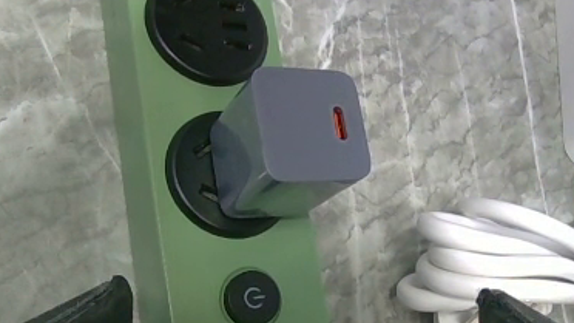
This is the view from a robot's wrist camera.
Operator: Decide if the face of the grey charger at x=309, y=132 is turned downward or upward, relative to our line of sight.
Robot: Upward
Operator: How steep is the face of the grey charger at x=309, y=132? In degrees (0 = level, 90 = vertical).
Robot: 2°
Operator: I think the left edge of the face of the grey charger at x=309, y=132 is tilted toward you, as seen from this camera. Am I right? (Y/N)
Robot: Y
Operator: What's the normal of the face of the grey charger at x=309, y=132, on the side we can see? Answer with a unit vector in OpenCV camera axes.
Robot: (0.40, -0.33, -0.85)
